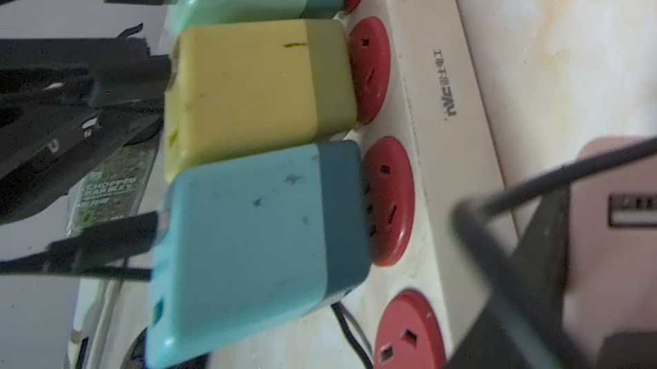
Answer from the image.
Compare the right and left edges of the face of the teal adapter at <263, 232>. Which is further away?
the right edge
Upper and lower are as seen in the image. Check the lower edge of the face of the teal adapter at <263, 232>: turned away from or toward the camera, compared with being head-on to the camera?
toward the camera
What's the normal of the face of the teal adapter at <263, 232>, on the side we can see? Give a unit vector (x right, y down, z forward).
(0.29, -0.29, -0.91)
